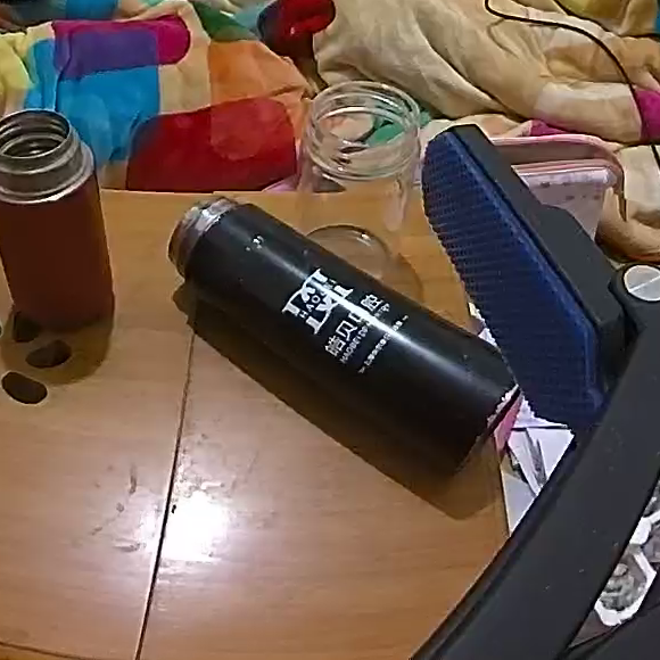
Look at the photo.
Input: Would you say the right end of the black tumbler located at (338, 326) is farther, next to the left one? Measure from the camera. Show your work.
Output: Ends: right (495, 426); left (185, 215)
Axis, left to right (right, down, forward): x=0.76, y=0.57, z=-0.32
Result: nope
